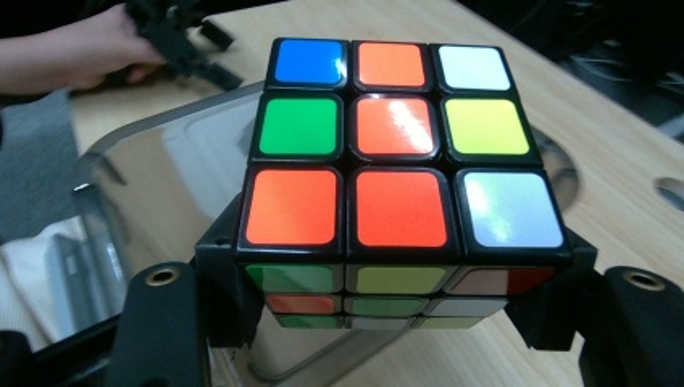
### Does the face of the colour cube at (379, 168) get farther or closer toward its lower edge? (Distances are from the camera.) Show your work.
Normal (right, down, forward): (0.02, -0.48, -0.88)
Result: Closer.

